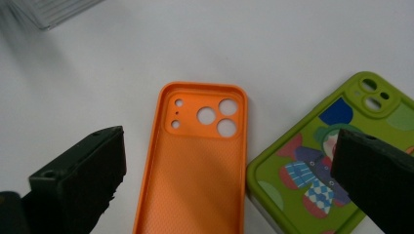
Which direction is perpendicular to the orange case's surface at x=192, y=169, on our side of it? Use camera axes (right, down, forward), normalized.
(-0.06, -0.39, -0.92)
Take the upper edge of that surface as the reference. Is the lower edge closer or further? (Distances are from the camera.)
closer
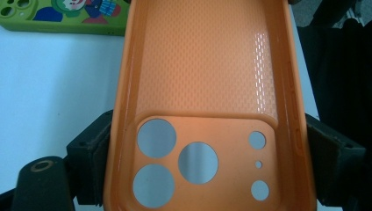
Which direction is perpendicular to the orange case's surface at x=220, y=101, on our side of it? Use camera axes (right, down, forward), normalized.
(0.04, -0.30, -0.95)
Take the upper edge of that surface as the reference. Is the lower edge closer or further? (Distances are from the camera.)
closer
